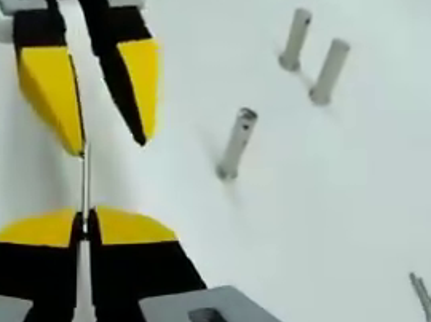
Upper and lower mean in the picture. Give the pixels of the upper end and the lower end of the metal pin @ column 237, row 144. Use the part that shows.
column 249, row 109 and column 223, row 179

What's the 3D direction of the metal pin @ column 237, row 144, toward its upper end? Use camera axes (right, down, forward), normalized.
[0.19, -0.57, -0.80]

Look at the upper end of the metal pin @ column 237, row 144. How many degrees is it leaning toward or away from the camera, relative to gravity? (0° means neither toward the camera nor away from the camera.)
Toward the camera by 1°.

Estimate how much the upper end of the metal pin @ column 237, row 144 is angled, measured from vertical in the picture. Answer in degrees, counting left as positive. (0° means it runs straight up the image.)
-21

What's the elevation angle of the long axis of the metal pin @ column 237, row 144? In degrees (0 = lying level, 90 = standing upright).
89°.

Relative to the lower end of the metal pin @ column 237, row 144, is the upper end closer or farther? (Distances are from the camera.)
Closer.

